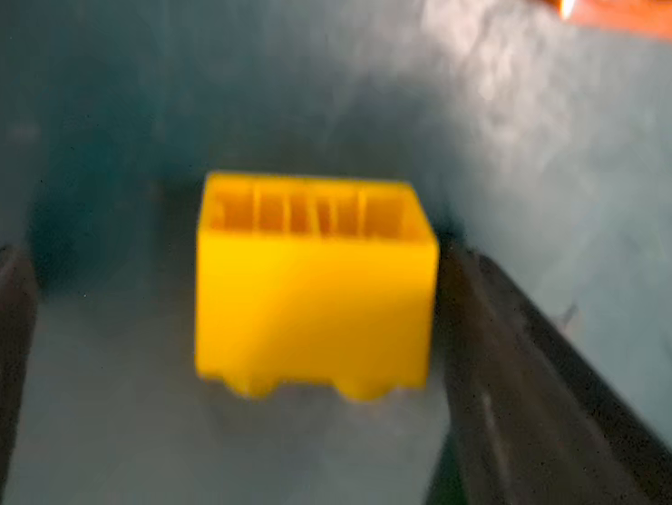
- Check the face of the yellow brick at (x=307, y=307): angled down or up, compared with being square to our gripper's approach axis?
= Up.
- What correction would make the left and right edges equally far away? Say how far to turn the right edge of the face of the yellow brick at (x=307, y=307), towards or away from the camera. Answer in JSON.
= {"turn": "towards", "degrees": 6}
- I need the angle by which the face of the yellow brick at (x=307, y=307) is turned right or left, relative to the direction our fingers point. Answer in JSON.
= {"direction": "none", "degrees": 0}
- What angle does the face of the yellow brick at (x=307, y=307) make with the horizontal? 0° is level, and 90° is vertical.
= 2°.
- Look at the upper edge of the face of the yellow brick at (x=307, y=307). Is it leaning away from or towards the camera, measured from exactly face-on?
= Towards.
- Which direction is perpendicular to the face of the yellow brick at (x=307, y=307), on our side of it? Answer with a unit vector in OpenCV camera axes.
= (0.13, 0.53, -0.84)
